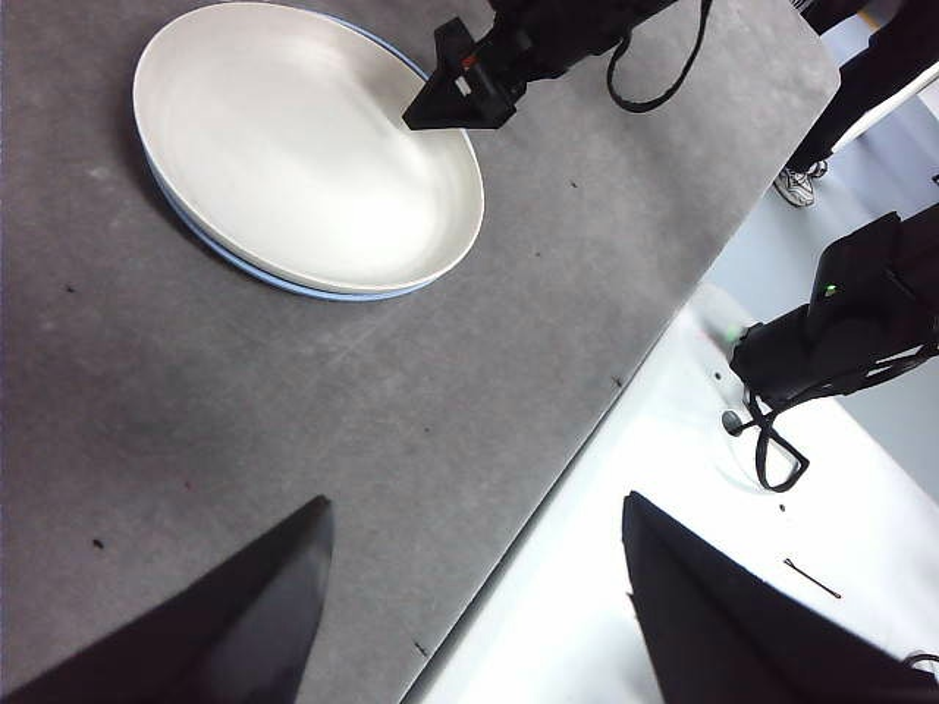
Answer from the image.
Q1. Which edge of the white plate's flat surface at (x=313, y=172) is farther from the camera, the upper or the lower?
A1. Upper

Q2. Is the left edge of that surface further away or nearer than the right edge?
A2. Nearer

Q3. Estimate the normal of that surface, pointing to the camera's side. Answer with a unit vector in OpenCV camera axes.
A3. x=0.48, y=-0.35, z=-0.81

